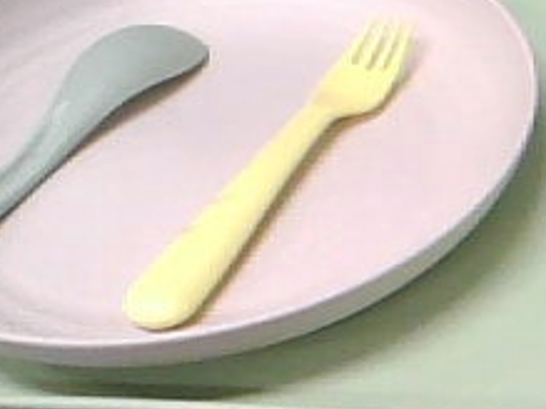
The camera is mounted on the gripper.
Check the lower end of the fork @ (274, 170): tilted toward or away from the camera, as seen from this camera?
Toward the camera.
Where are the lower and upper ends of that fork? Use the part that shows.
(138, 324) and (403, 22)
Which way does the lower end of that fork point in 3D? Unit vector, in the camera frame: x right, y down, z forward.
[-0.51, 0.61, -0.61]
